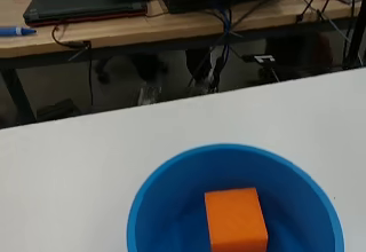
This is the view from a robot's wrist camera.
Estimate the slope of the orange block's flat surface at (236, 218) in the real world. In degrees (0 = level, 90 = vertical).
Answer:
0 degrees
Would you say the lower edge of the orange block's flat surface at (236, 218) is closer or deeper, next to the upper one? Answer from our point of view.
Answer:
closer
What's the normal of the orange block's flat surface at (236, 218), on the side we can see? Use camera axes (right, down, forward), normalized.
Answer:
[-0.05, -0.72, -0.69]
